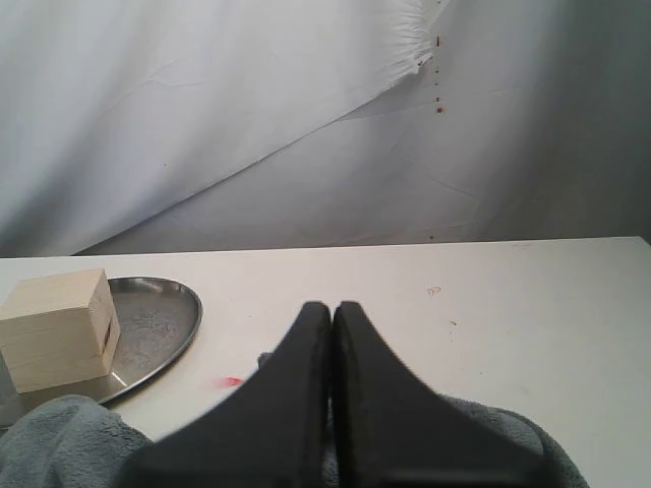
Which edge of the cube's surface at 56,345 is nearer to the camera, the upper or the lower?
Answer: the upper edge
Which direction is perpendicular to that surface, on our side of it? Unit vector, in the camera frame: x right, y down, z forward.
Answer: (0.22, 0.39, -0.90)
